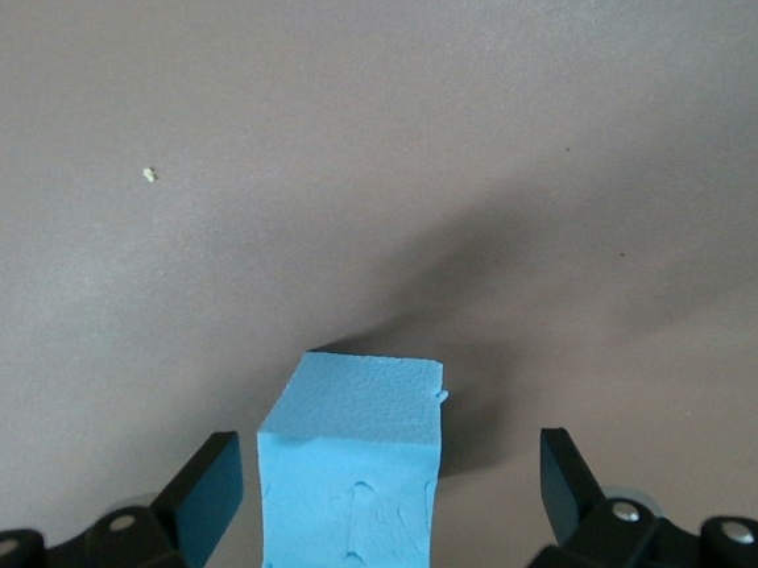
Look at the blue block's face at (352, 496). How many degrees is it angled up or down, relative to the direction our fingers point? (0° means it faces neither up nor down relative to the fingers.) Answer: 5° down
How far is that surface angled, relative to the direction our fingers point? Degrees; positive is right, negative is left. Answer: -3
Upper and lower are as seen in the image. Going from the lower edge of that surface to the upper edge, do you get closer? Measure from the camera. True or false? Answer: true
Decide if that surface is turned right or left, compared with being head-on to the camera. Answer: left
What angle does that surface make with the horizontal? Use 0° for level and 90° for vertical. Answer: 3°
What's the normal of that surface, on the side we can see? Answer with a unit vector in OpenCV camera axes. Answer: [-0.13, 0.26, -0.96]
